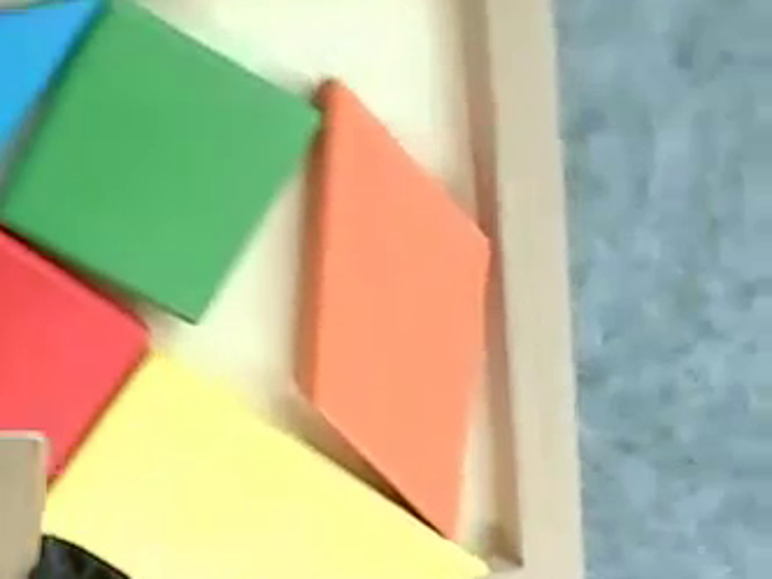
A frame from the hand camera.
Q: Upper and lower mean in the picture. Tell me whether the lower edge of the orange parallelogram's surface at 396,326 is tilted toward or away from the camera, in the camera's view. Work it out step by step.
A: Normal (right, down, forward): (0.39, 0.18, -0.90)
Result: away
